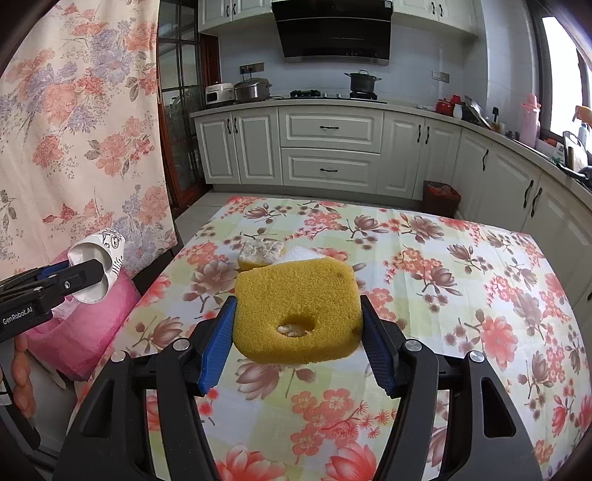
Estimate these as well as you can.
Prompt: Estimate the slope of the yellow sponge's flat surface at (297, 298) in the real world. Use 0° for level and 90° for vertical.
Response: 12°.

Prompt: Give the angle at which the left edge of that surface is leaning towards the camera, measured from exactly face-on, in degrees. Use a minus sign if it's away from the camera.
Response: -5

